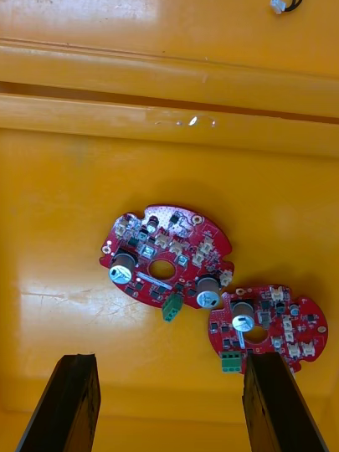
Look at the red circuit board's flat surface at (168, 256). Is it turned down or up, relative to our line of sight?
down
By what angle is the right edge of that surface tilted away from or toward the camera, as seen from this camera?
toward by 8°
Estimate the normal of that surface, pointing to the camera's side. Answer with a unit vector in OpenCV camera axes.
(-0.11, 0.54, -0.84)
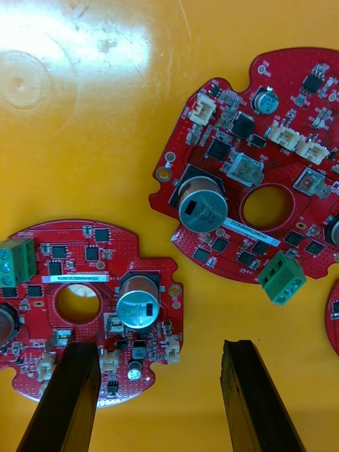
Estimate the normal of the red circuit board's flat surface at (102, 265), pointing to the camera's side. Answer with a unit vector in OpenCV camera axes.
(0.06, 0.21, -0.98)
